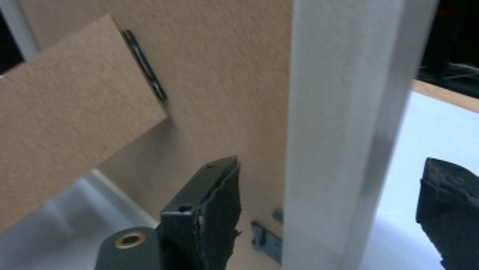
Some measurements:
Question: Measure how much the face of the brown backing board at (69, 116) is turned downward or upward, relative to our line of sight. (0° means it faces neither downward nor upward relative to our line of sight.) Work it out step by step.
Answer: Normal (right, down, forward): [-0.06, 0.06, -1.00]
Result: down by 1 degree

